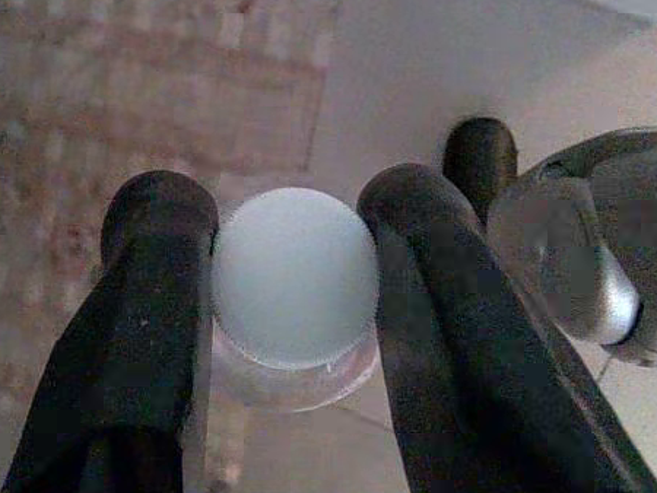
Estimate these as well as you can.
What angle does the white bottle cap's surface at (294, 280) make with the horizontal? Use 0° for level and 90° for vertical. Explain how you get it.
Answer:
Normal (right, down, forward): (0.13, -0.14, -0.98)
Up: (-0.04, 0.21, -0.98)
Result: 23°
